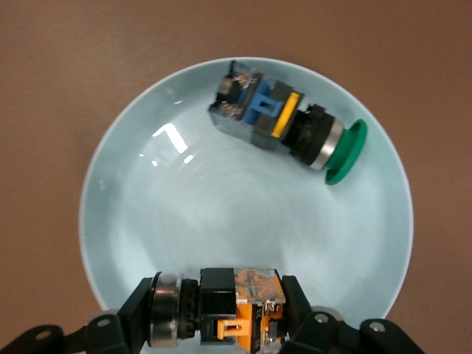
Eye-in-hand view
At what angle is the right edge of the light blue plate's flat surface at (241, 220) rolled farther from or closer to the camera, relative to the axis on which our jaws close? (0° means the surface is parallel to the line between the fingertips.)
closer to the camera by 2°

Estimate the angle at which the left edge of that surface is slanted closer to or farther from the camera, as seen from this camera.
farther from the camera by 1°

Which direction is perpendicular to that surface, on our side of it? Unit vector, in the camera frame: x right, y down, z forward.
(-0.04, -0.02, -1.00)

